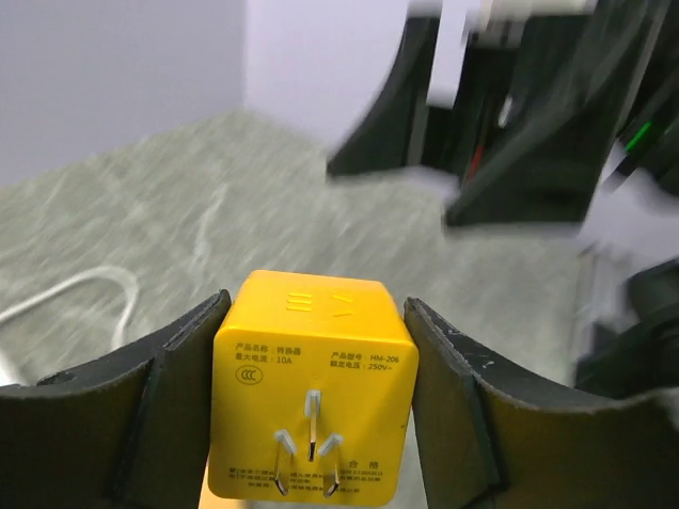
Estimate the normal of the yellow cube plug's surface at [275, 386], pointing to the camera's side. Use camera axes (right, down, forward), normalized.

[0.08, 0.08, -0.99]

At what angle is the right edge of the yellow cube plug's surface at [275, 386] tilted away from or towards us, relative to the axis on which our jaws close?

5 degrees away from us

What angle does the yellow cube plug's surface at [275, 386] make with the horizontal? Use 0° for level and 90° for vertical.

55 degrees

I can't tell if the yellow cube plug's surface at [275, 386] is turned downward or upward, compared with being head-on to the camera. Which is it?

Downward

